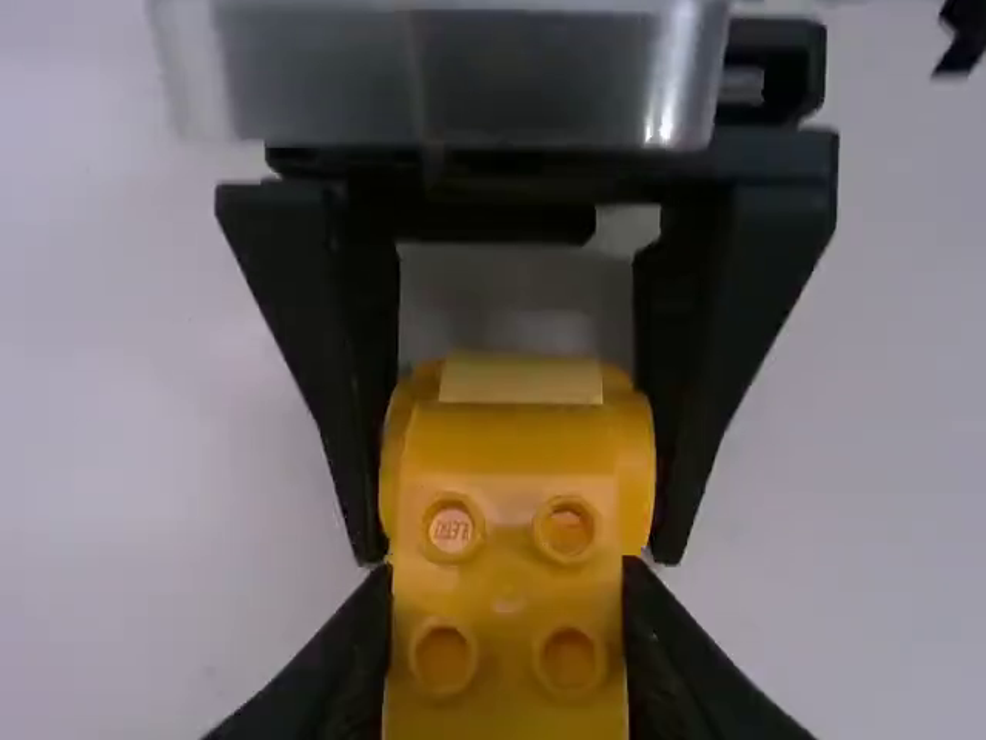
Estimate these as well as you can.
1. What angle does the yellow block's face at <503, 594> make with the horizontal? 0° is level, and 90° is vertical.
2 deg
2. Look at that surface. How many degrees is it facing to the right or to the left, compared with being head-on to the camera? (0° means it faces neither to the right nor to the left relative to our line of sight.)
2 deg left
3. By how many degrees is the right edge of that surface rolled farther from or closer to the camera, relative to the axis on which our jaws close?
1 deg closer
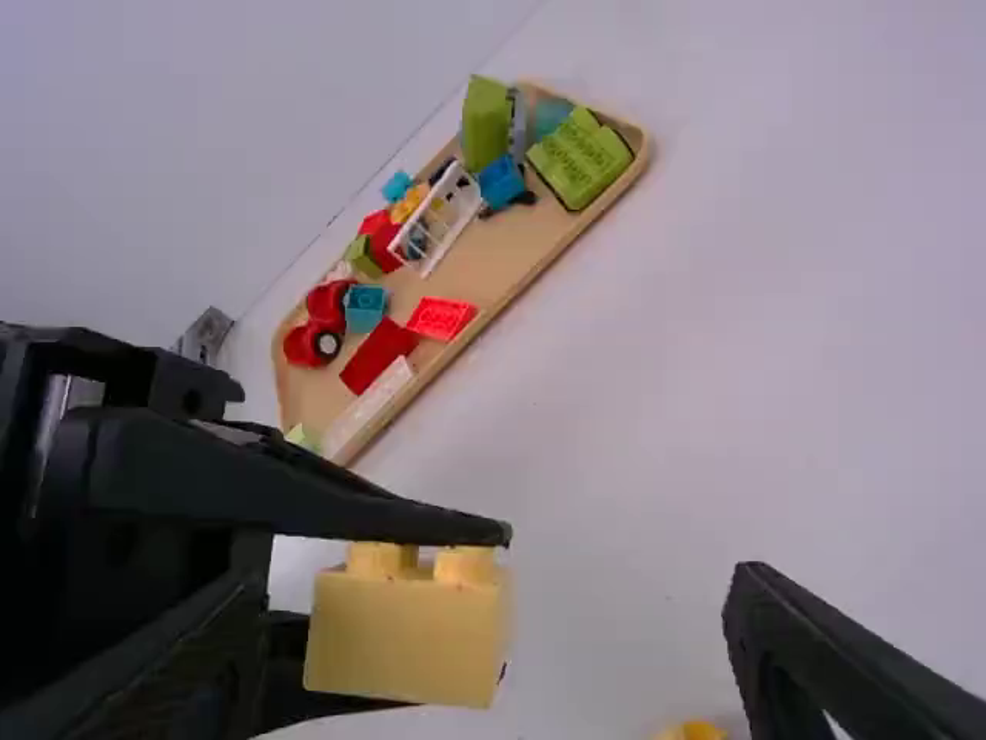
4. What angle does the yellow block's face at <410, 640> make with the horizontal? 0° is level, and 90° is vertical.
38 deg
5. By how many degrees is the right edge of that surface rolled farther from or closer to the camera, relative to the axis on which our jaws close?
6 deg closer
